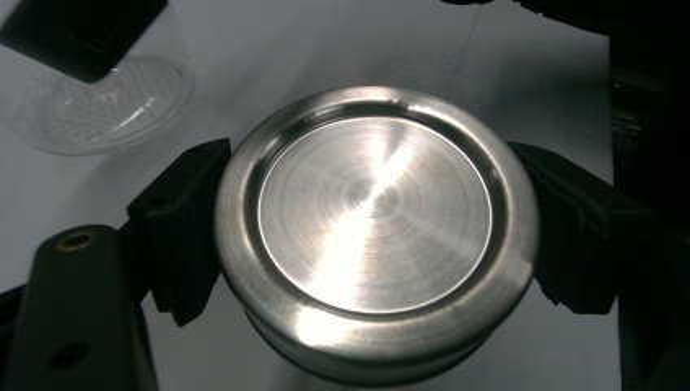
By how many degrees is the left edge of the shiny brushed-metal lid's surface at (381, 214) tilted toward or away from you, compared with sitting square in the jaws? 2 degrees away
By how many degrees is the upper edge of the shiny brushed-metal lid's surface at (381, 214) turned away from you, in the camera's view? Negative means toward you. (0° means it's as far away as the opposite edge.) 28
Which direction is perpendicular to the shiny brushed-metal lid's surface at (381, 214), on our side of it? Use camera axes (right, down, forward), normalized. x=-0.04, y=-0.52, z=-0.85
